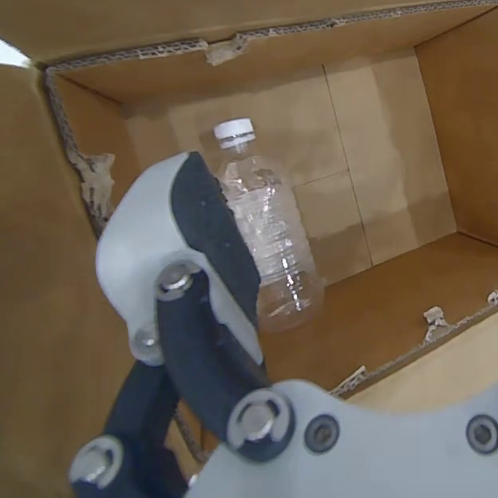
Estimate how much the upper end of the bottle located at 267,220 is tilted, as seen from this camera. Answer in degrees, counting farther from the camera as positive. -8
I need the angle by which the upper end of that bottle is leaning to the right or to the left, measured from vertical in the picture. 23° left
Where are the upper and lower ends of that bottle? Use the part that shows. 226,121 and 309,320
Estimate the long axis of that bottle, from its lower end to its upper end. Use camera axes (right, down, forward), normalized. (-0.40, -0.90, -0.17)
